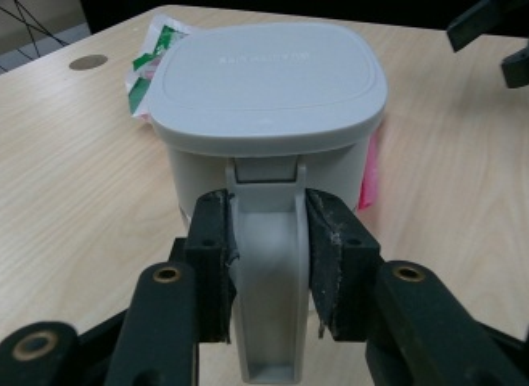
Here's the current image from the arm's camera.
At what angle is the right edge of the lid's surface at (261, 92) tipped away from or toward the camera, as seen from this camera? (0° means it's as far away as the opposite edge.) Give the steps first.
Normal (right, down, forward): x=0.02, y=-0.67, z=-0.74
Result: 0°.
